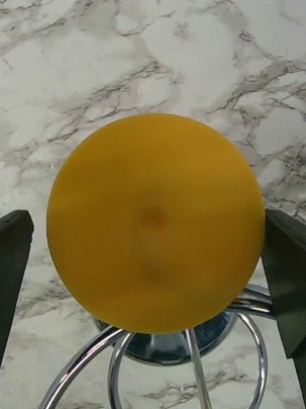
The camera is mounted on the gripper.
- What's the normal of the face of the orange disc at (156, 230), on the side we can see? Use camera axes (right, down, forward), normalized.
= x=0.03, y=0.07, z=-1.00
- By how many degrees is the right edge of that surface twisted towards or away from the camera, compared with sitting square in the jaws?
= Away by 2°
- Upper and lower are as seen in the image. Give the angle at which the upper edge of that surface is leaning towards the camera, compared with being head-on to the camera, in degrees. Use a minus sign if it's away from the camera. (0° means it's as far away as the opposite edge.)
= 8
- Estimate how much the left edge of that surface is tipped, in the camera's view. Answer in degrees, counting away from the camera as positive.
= -2
